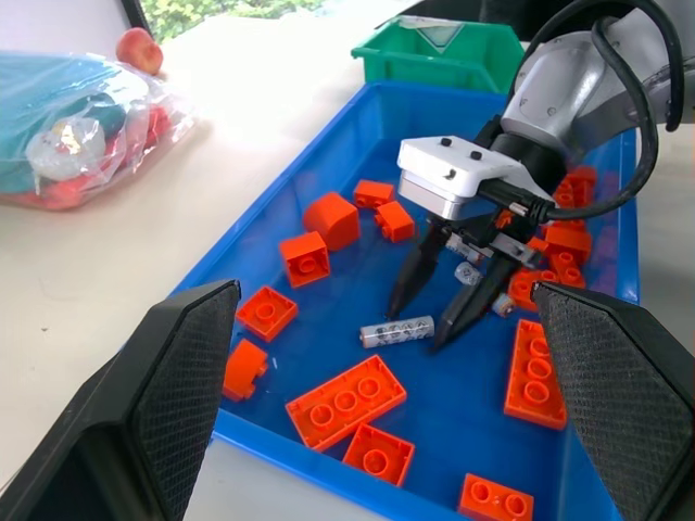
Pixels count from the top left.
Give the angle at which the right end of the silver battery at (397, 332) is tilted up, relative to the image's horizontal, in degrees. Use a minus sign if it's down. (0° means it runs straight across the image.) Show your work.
Ends: right (434, 326); left (359, 338)
Result: 9
